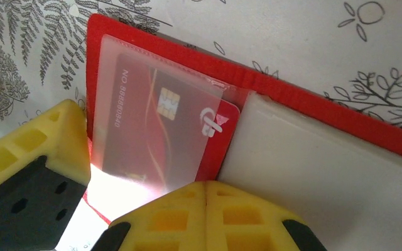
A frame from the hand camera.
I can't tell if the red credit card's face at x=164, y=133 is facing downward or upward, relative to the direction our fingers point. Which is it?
up
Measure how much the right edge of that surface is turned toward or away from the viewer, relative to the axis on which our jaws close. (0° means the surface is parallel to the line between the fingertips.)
toward by 29°
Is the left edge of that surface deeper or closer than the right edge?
deeper
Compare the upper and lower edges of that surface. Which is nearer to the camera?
upper
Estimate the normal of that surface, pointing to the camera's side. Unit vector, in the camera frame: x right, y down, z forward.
(-0.49, 0.33, -0.81)
